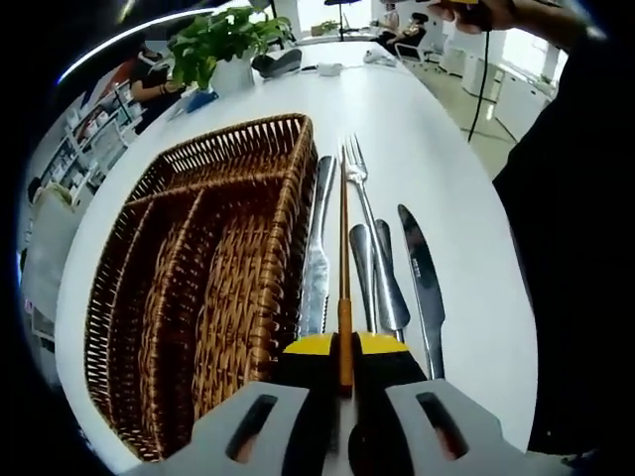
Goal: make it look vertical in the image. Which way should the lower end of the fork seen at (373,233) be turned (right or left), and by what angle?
turn it left by 15°

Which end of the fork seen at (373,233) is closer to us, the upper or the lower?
lower

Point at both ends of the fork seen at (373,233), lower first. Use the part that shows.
(396,330) and (345,137)

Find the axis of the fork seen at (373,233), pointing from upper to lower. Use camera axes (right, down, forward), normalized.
(0.08, 0.84, -0.53)

